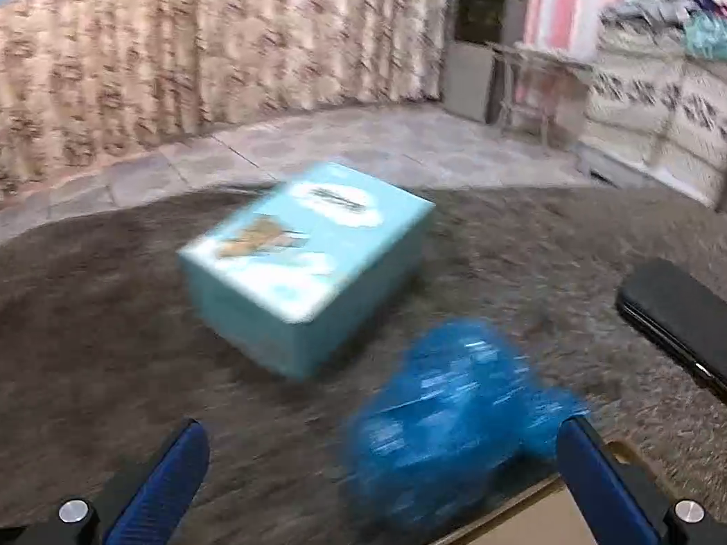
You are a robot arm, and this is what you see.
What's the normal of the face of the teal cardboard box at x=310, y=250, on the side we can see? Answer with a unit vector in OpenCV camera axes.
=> x=0.08, y=-0.72, z=-0.69
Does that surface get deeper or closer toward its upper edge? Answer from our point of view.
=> deeper
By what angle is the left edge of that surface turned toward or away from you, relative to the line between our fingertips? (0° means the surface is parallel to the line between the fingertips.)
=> toward by 5 degrees
